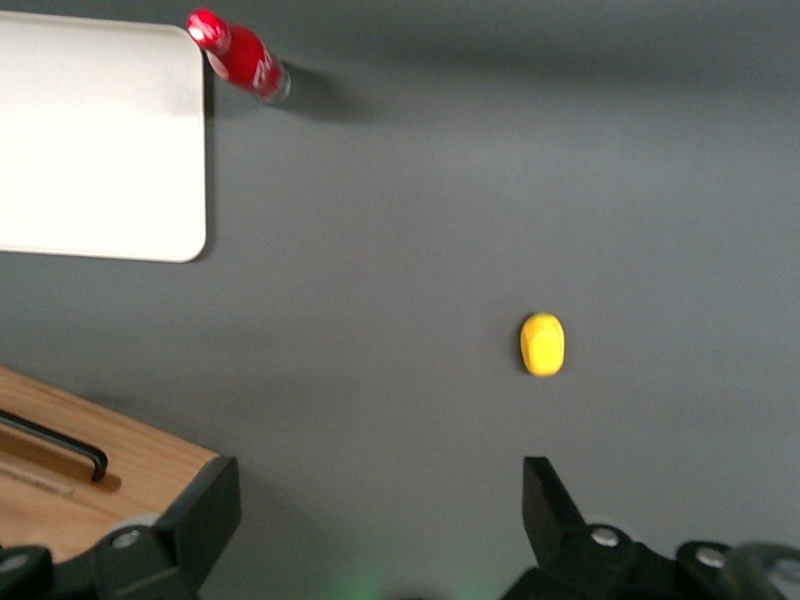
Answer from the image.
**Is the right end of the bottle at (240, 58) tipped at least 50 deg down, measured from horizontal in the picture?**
No

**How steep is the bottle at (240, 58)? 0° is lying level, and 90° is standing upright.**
76 deg

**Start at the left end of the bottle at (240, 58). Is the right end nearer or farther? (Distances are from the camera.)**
Farther

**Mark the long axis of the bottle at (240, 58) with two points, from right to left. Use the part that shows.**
(288, 93) and (188, 18)

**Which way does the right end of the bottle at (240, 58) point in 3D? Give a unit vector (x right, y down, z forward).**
x=0.20, y=-0.10, z=0.97

